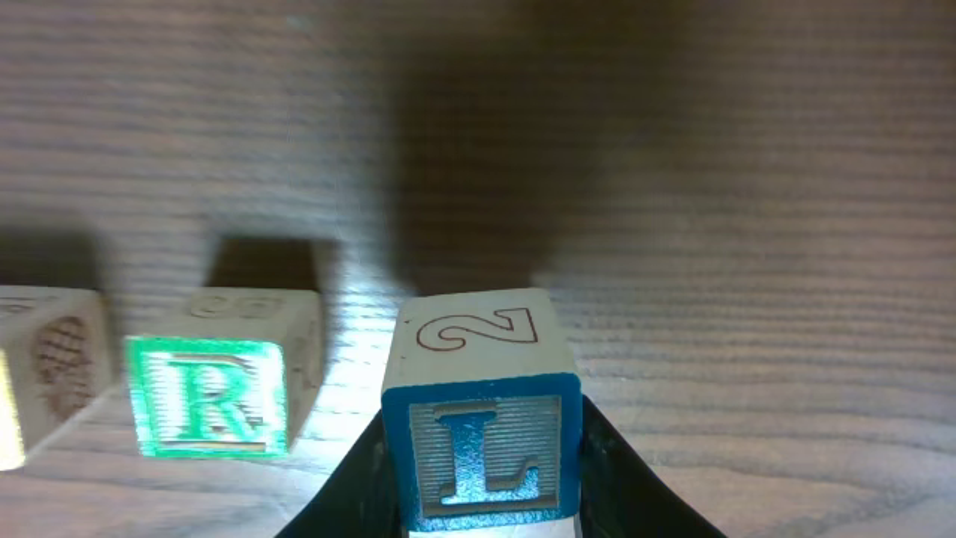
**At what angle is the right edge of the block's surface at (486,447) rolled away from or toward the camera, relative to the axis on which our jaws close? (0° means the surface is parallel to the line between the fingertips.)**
3° away

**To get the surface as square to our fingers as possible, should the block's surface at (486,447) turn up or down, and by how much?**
turn it 10° down

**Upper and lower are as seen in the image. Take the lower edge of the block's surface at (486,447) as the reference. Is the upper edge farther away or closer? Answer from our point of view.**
closer

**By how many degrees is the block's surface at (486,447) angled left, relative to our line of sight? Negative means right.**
-5

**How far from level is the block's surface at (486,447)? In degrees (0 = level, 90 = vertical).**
0°

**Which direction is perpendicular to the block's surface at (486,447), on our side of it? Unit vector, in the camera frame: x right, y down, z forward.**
x=0.06, y=0.26, z=-0.96

